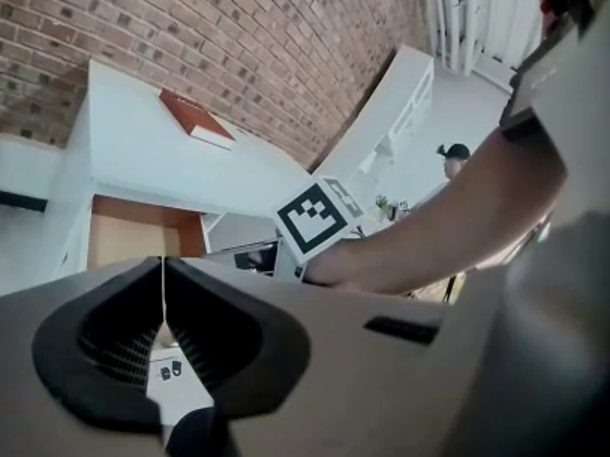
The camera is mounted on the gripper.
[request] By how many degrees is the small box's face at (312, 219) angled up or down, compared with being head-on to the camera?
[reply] up by 7°
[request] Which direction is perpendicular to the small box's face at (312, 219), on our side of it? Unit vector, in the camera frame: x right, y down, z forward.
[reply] (-0.11, -0.09, -0.99)
